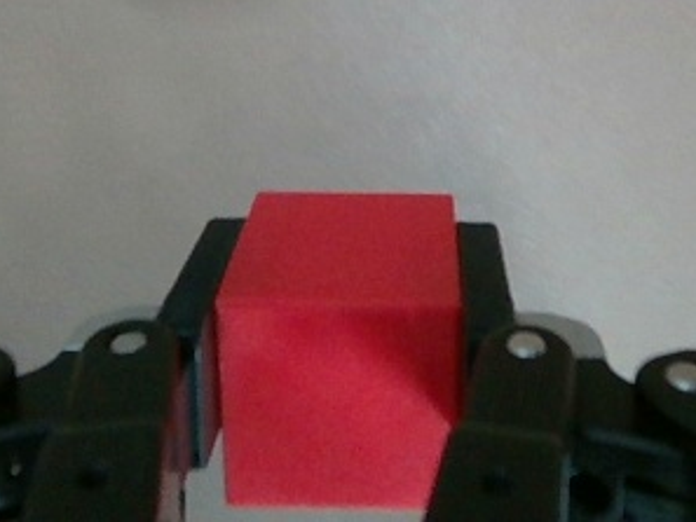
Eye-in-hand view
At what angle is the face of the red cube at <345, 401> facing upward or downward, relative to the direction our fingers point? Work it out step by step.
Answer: Normal (right, down, forward): (-0.05, 0.46, -0.89)
Fingers: (0.06, -0.39, 0.92)
Result: 5° down.
